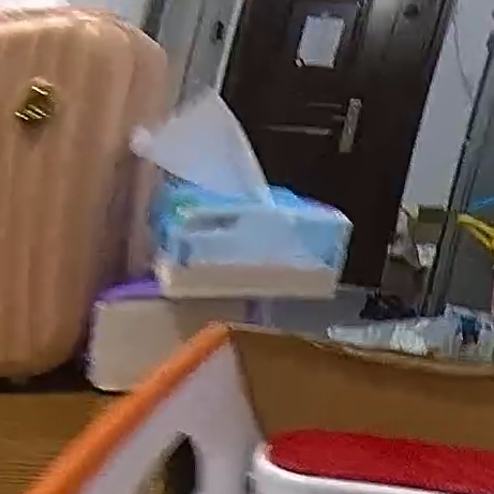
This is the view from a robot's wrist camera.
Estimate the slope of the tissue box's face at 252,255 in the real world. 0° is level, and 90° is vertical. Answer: 89 deg
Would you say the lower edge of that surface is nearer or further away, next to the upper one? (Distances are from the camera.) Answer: Further away
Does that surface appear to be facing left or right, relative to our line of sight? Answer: Right
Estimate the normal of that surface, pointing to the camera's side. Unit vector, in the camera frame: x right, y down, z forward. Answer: [0.20, 0.15, -0.97]
